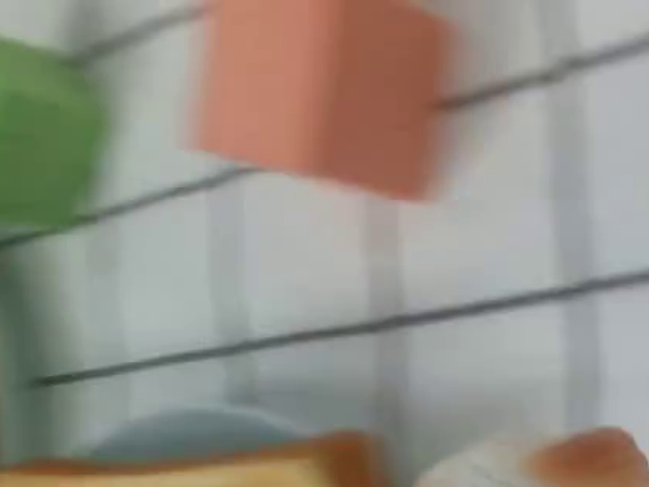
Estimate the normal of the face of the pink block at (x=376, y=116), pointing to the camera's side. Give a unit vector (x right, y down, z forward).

x=0.66, y=0.19, z=-0.73

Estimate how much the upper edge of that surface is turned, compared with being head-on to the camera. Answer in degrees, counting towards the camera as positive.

10

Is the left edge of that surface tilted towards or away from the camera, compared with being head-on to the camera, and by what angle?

towards the camera by 44°

